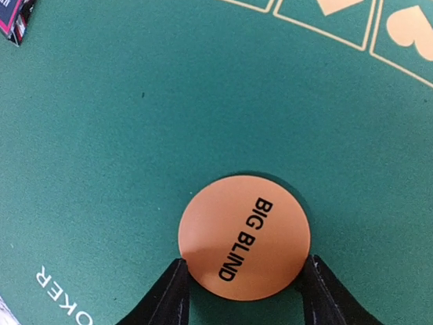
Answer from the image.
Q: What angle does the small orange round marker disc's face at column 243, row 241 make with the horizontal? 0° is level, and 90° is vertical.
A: 2°.
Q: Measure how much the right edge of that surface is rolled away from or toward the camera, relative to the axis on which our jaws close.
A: 1° toward the camera.
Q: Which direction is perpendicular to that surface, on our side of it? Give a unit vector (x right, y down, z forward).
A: [-0.12, -0.08, -0.99]
